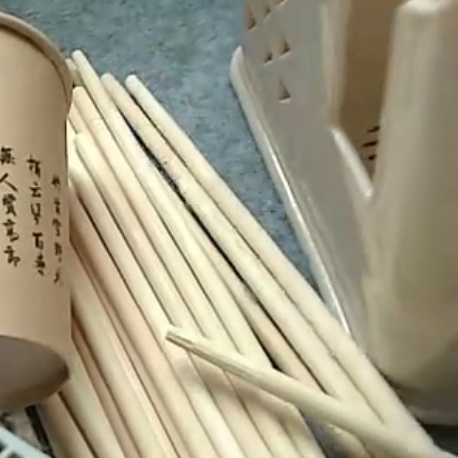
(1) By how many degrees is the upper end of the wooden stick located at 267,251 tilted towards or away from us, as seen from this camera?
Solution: away by 33 deg
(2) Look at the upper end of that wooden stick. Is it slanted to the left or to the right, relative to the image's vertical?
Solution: left
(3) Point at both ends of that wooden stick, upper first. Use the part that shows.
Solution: 128,78 and 422,447
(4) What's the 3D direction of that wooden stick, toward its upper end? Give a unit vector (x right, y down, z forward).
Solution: (-0.50, -0.68, 0.54)
